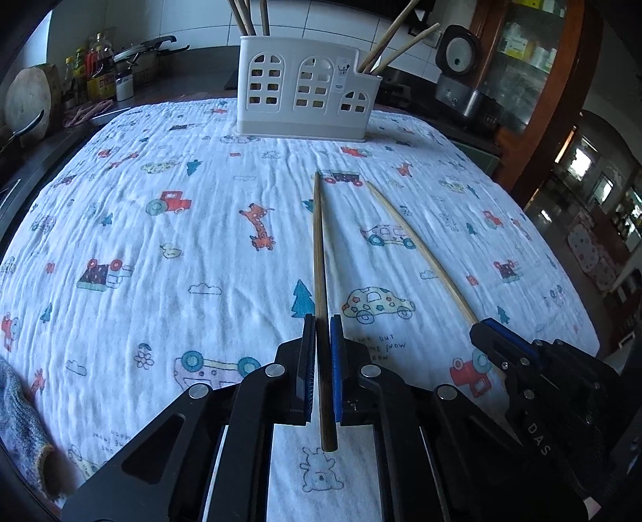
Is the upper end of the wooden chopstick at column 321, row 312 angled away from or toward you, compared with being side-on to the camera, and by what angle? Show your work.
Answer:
Ends: upper column 315, row 171; lower column 329, row 451
Axis, lower to upper (right, down, forward): [-0.04, -0.71, 0.70]
Result: 48° away.
